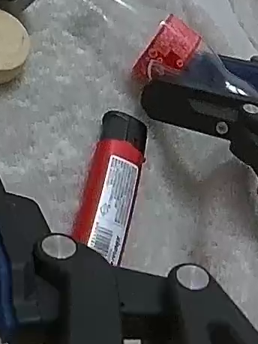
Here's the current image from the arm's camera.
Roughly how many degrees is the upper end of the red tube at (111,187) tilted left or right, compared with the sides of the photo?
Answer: Right by 13 degrees.
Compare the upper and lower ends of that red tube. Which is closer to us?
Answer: Lower.
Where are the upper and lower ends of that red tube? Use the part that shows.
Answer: (127,112) and (91,261)
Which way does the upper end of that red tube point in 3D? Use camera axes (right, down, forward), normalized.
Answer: x=0.15, y=-0.81, z=0.56
